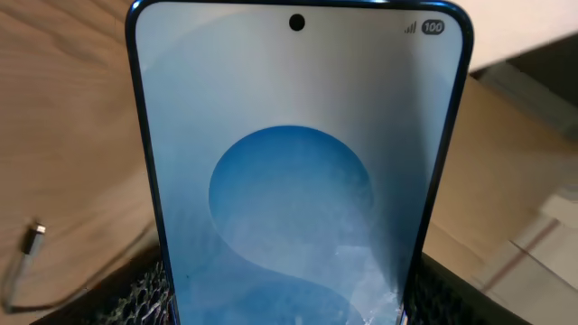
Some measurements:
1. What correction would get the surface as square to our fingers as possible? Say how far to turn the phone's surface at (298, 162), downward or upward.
turn it 5° down
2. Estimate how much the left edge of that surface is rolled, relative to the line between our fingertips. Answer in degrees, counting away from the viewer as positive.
2
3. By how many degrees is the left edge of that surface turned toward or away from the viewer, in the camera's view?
0°
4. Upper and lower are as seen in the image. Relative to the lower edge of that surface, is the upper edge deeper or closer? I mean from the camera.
closer
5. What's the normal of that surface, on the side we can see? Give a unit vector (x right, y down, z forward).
[-0.04, 0.37, -0.93]
